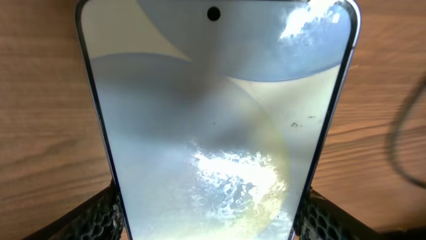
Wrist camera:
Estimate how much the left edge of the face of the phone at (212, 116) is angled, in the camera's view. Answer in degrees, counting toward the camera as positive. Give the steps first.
Normal (right, down, forward): x=-0.08, y=0.42, z=-0.90
Result: -5
